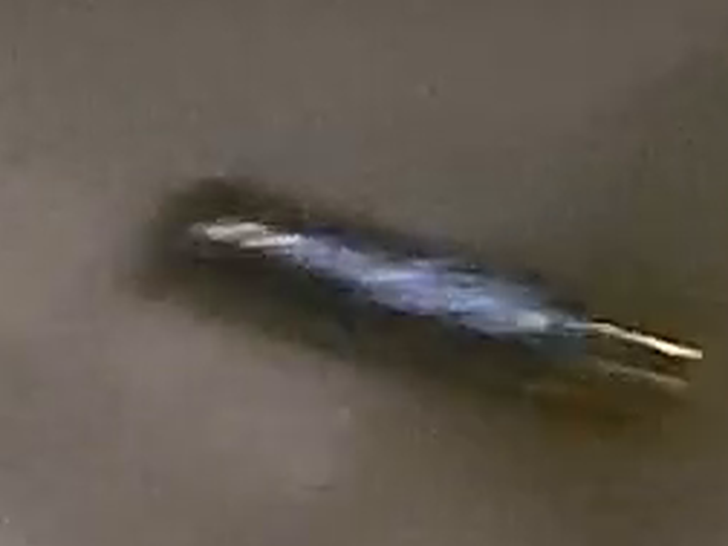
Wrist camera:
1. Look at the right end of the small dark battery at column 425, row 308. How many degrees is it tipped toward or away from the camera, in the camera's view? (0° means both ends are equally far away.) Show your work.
Ends: right column 693, row 388; left column 158, row 216
Axis, left to right (right, down, forward): (0.93, 0.32, 0.19)
Result: 14 degrees away from the camera.
